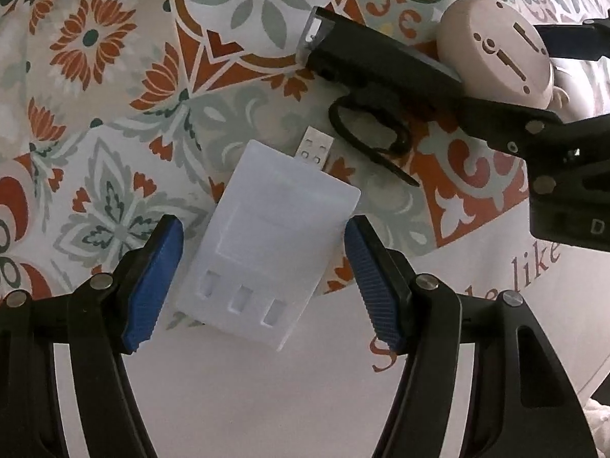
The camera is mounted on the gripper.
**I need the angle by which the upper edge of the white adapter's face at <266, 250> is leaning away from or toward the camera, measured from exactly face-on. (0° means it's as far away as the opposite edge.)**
12° toward

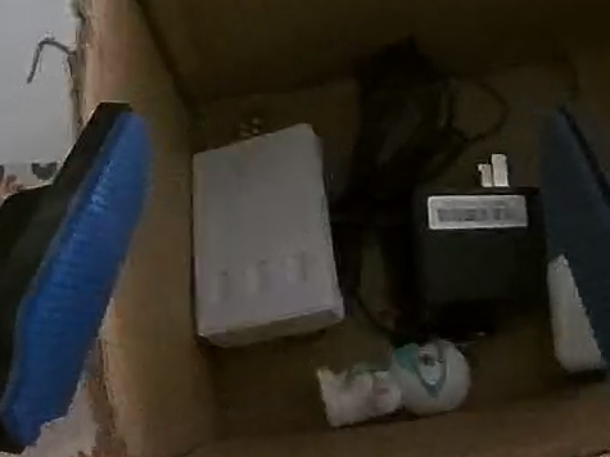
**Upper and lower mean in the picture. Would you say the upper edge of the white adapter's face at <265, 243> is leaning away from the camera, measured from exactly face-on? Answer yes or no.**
Yes

